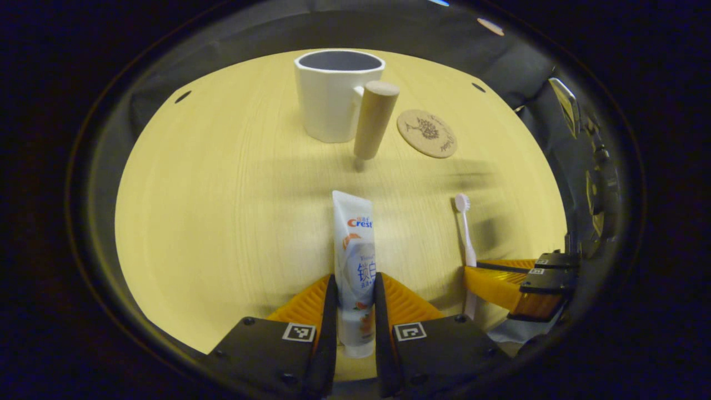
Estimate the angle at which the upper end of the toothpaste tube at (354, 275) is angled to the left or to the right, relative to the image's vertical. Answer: 3 degrees left
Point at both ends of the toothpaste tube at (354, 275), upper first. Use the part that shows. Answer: (351, 190) and (359, 357)
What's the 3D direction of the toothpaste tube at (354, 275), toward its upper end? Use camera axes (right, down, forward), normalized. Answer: (-0.04, -0.98, 0.21)
